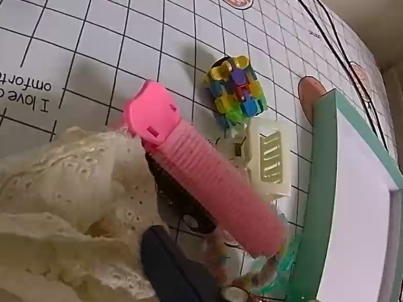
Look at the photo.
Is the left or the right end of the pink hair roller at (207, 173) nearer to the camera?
Left.
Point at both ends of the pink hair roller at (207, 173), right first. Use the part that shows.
(278, 250) and (128, 102)
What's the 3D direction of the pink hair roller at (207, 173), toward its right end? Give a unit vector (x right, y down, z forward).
x=0.73, y=0.66, z=0.16
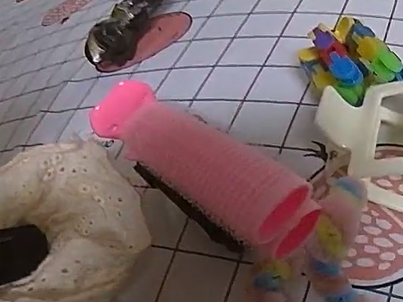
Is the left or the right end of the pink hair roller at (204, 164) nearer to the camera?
Right.
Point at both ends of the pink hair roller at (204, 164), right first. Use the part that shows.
(306, 238) and (100, 98)
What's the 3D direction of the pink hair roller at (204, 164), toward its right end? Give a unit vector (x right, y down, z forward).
x=0.53, y=0.36, z=-0.77
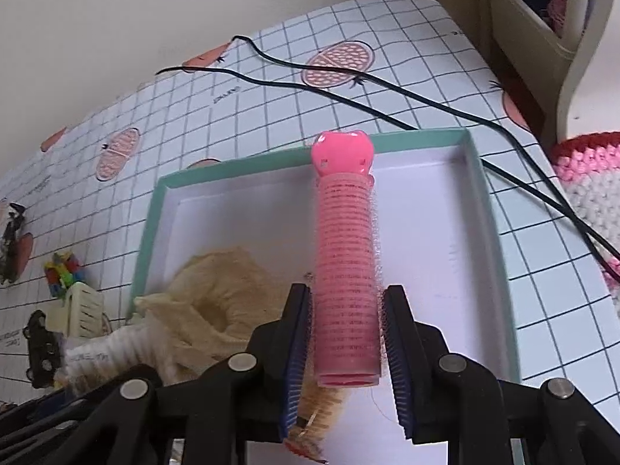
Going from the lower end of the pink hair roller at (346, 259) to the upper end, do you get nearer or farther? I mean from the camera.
Farther.
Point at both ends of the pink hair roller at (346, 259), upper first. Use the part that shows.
(343, 131) and (348, 386)
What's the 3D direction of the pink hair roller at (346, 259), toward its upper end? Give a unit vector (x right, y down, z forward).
x=0.03, y=-0.87, z=0.49
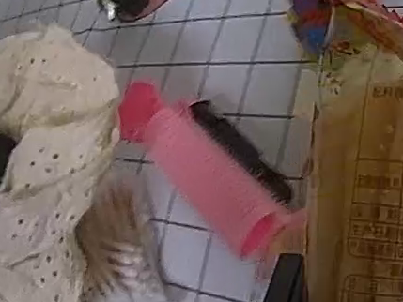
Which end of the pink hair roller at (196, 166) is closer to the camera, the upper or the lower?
Lower.
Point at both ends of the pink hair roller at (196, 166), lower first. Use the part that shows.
(269, 241) and (125, 88)
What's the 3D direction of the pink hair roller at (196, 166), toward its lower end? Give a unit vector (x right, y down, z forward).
x=0.47, y=0.47, z=-0.75
